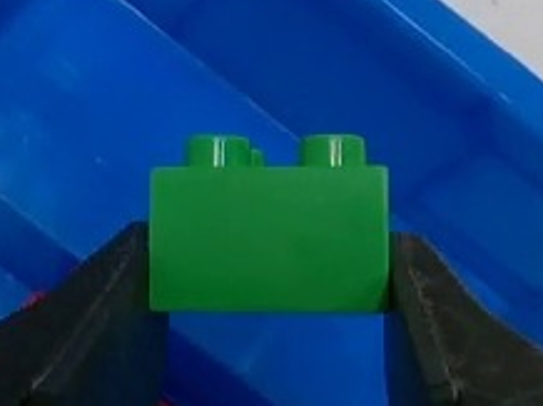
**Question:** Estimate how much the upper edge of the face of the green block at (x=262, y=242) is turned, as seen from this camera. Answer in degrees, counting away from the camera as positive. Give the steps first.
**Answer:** Normal (right, down, forward): (-0.09, -0.07, -0.99)
Result: 2

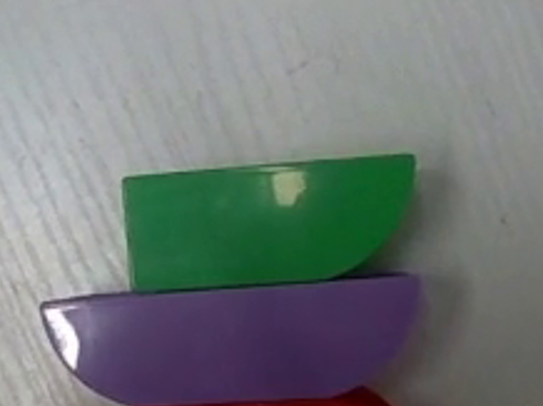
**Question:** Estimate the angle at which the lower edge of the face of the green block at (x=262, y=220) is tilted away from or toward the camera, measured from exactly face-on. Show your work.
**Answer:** Normal (right, down, forward): (-0.08, -0.05, -1.00)
Result: 2° toward the camera

